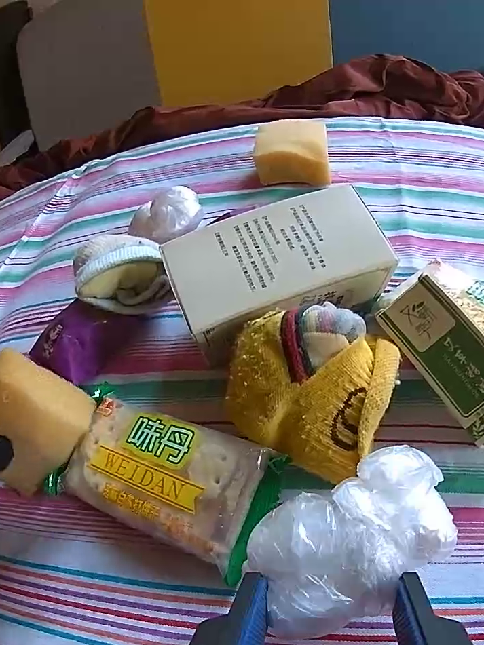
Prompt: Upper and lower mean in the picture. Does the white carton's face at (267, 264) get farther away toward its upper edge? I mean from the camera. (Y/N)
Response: Y

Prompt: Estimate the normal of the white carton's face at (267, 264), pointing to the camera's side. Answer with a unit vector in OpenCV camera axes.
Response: (-0.09, -0.40, -0.91)

